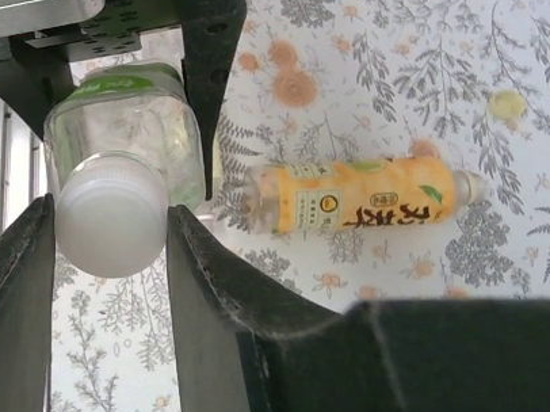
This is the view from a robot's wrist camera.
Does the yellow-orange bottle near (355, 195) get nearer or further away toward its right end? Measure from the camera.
further away
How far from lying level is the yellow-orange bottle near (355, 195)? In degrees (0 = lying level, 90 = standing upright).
1 deg
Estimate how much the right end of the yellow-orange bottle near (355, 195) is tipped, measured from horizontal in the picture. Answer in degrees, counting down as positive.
-3
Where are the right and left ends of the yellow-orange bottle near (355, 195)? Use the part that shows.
(484, 189) and (243, 201)
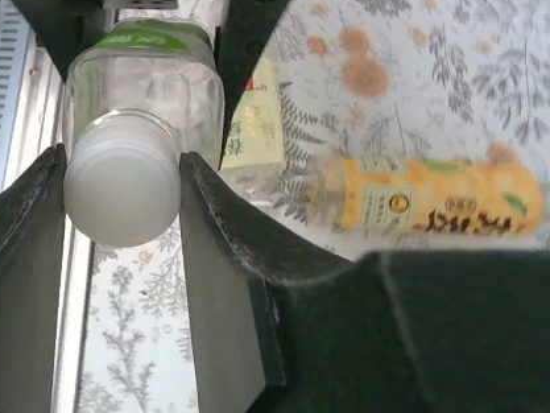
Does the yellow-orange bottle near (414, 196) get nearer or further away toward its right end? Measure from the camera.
further away
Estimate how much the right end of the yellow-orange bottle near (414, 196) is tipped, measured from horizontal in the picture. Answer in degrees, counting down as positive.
4
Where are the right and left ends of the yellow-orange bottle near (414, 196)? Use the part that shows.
(546, 205) and (305, 188)
